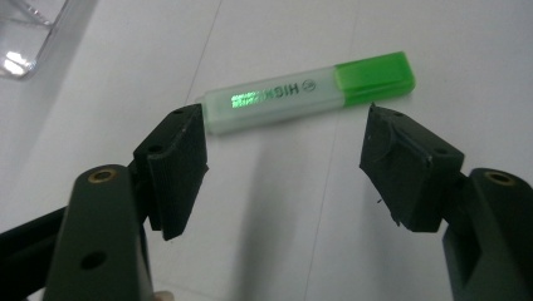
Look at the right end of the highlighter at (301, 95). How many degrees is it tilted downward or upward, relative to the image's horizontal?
Up by 13°

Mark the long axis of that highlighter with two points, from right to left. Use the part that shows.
(413, 70) and (202, 117)

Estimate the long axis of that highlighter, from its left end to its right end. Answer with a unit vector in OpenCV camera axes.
x=0.98, y=-0.22, z=-0.02

